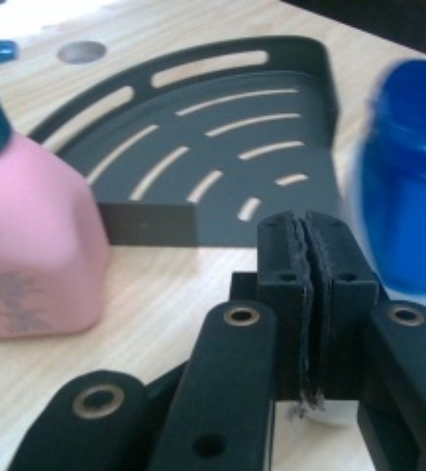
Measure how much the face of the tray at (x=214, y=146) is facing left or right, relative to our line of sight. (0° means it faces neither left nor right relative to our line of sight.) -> Left by 3°.
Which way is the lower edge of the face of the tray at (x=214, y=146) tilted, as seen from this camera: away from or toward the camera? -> Toward the camera.
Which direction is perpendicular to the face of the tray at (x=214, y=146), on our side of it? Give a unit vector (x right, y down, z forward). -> (-0.05, -0.63, -0.78)
